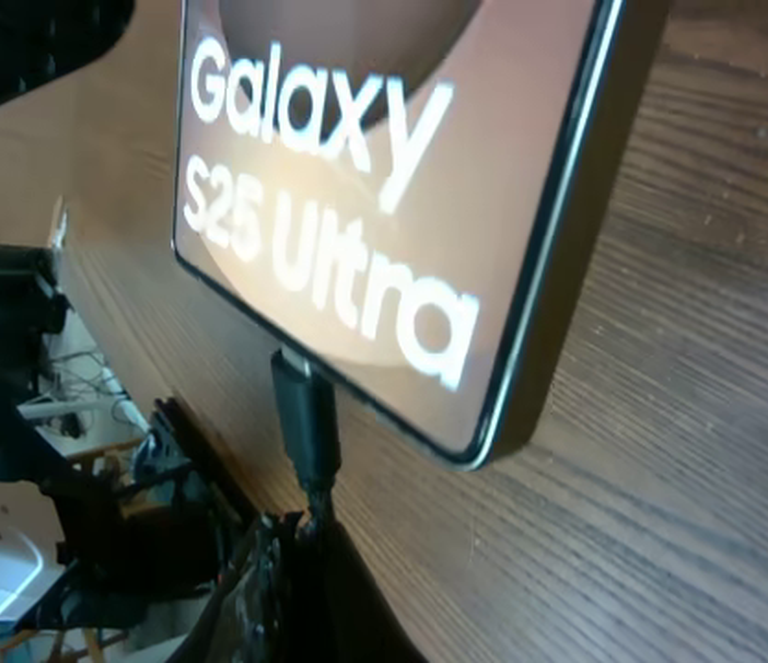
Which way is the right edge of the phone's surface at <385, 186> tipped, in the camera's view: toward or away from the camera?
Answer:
toward
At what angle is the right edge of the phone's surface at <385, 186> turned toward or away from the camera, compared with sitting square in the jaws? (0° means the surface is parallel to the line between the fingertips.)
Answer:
52° toward
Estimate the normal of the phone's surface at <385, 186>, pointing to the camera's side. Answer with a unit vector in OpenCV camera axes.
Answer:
(-0.72, 0.12, -0.69)
